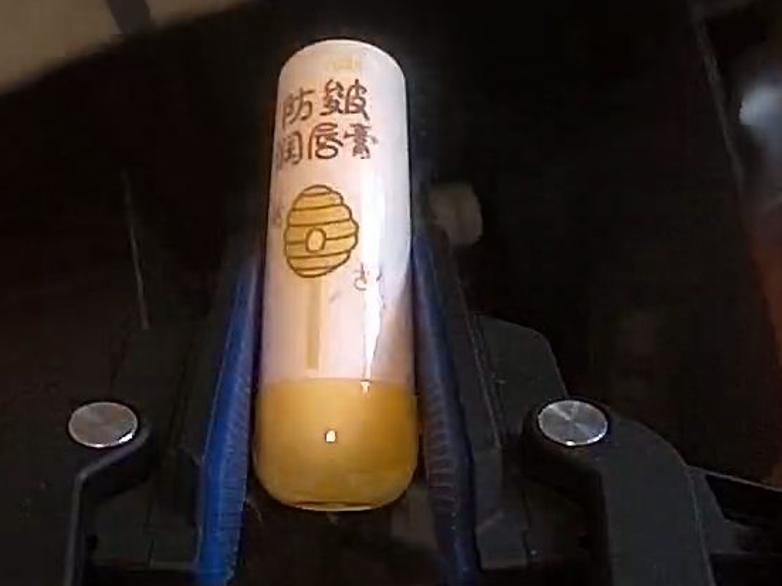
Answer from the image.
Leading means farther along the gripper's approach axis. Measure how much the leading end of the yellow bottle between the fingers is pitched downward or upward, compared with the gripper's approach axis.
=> 35° up
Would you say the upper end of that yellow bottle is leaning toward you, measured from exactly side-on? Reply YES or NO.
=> NO
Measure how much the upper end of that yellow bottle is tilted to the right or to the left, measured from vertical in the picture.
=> 1° right
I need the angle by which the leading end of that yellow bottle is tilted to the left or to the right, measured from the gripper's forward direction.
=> 1° right
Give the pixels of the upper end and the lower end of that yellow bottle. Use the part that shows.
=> 339,40 and 334,509
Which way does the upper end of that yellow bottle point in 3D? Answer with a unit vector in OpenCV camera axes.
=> (-0.02, -0.92, 0.39)
